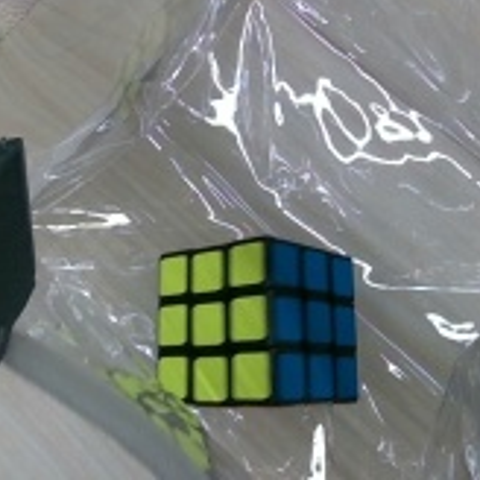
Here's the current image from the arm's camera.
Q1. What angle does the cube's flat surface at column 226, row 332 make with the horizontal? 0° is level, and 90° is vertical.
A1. 39°.

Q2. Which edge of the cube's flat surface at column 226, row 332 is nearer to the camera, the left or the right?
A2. The right edge.

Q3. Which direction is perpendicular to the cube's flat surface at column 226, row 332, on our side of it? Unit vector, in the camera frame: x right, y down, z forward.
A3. (-0.64, -0.01, -0.77)

